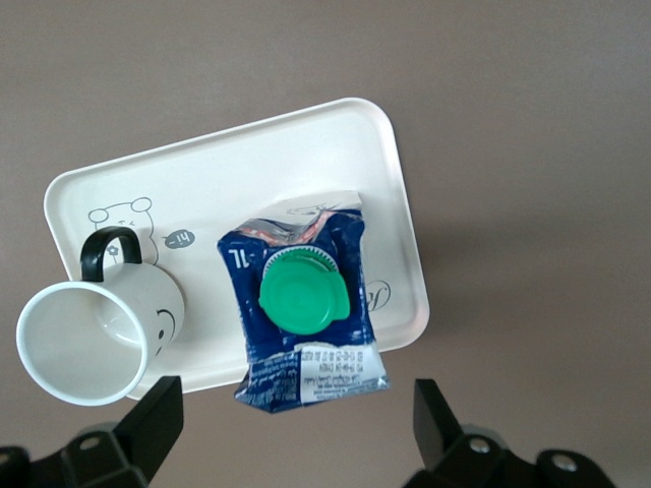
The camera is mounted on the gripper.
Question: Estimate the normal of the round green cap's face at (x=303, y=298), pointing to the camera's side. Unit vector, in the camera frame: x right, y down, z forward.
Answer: [-0.23, 0.26, -0.94]

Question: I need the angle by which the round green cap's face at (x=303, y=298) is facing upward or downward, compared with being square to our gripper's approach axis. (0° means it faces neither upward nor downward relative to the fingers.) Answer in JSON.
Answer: {"direction": "down", "degrees": 9}

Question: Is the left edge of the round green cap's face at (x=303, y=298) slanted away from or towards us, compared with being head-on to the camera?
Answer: away

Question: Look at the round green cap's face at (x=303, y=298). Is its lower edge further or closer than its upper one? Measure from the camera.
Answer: further

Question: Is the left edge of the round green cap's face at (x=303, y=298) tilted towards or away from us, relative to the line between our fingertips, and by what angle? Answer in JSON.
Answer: {"direction": "away", "degrees": 14}

